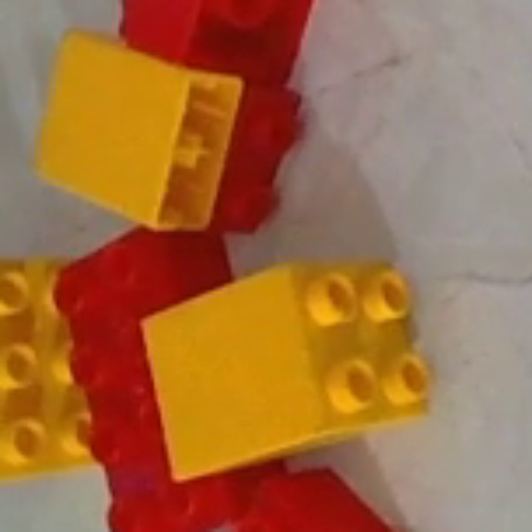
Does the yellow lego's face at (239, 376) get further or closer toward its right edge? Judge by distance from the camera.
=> Closer.
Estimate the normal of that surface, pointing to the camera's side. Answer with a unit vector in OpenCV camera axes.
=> [-0.66, 0.01, -0.75]
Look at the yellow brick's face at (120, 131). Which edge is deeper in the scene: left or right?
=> Left.
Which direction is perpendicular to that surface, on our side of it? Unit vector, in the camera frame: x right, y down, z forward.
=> [-0.66, 0.00, -0.75]
